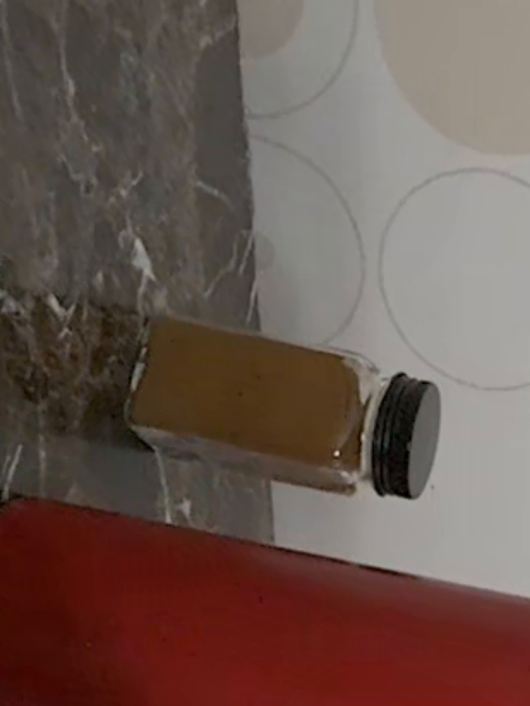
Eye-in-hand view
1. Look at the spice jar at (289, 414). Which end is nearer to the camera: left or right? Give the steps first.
Ends: left (133, 373); right (434, 453)
Axis, right to left (right, down, forward): x=-0.91, y=-0.21, z=0.35
Result: the right end
